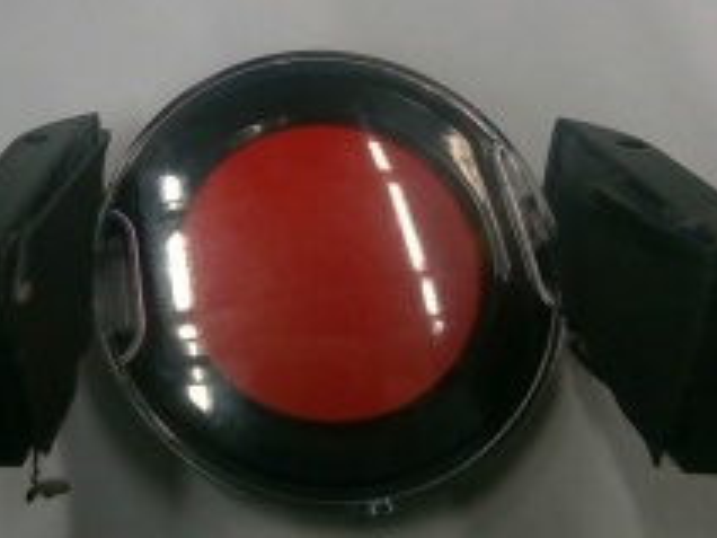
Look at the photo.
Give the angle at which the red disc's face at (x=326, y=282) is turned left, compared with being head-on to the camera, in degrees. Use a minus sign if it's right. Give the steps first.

Normal (right, down, forward): [0.12, -0.28, -0.95]
Result: -5

